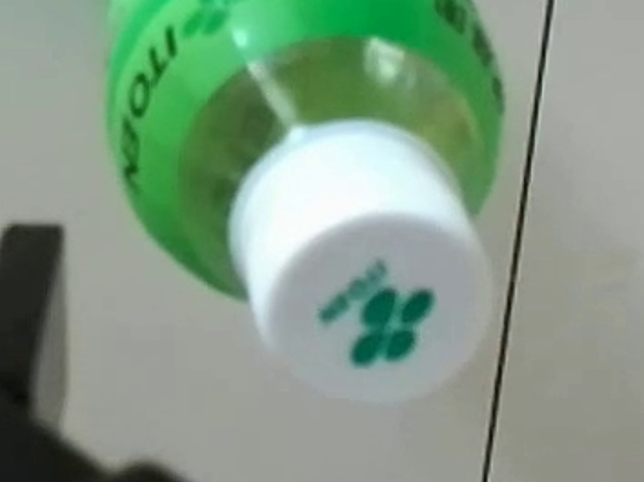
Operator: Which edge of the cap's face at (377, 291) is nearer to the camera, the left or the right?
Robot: Left.
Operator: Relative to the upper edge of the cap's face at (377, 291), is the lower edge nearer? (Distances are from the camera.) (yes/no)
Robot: No.
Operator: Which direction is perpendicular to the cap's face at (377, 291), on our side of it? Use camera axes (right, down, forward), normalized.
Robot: [0.12, 0.42, -0.90]
